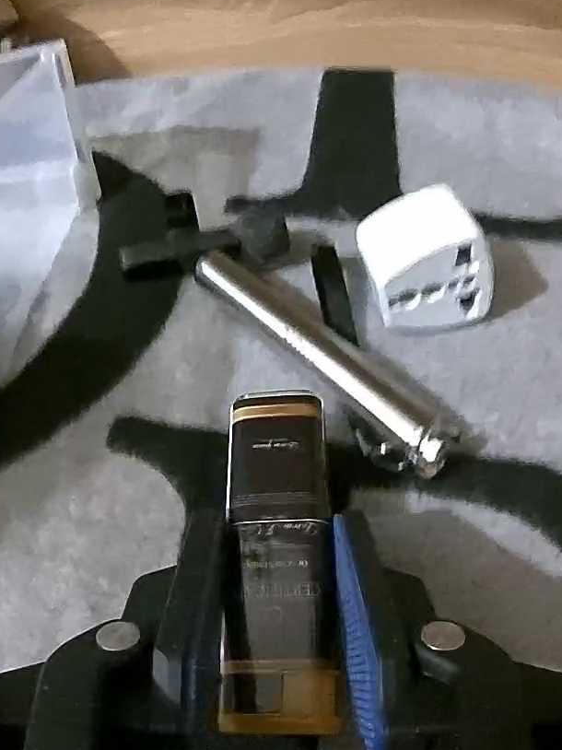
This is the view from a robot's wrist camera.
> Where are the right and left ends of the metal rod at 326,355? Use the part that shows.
450,457 and 201,257
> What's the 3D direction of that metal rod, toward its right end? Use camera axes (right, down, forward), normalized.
[0.64, 0.56, -0.52]
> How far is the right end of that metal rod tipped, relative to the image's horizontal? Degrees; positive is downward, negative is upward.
39
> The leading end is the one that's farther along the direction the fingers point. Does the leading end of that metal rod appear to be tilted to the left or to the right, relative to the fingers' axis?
To the left
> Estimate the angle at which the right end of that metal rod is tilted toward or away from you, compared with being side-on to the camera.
32 deg toward me
